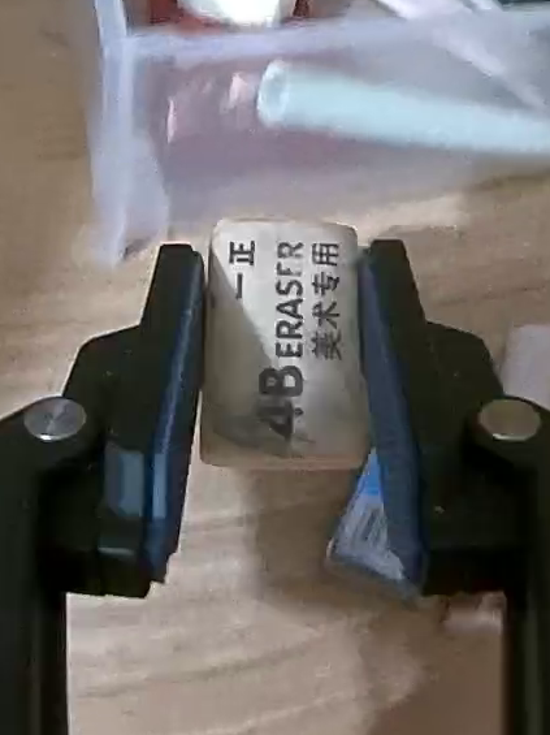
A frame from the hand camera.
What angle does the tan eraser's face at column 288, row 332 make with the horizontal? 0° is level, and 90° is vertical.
19 deg
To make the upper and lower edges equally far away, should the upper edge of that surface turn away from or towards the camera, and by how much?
turn it 12 deg towards the camera
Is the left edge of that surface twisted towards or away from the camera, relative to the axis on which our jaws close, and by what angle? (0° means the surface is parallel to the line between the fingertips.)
2 deg away
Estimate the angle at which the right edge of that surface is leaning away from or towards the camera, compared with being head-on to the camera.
1 deg towards
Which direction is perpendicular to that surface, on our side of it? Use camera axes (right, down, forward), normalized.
[-0.03, -0.16, -0.99]
